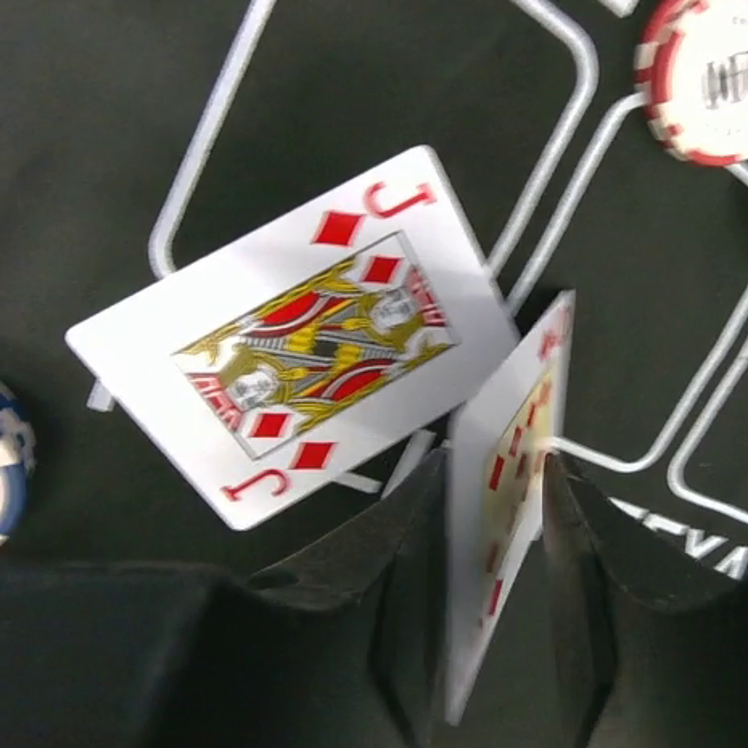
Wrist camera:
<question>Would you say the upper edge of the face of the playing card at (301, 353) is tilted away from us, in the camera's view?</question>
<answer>No.</answer>
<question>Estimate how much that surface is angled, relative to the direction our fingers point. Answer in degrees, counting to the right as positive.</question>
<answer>22</answer>
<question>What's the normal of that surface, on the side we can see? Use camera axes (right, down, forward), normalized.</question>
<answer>[0.15, 0.35, -0.92]</answer>
